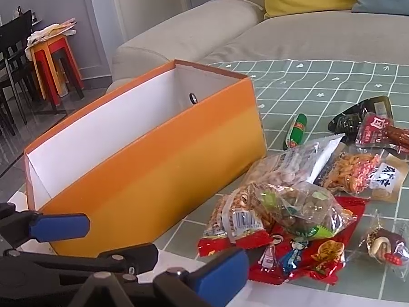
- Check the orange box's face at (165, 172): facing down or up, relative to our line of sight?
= Down.
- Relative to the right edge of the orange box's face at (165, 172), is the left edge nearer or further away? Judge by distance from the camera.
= Nearer.
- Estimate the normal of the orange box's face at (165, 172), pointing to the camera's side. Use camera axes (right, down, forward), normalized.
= x=0.53, y=0.29, z=-0.80
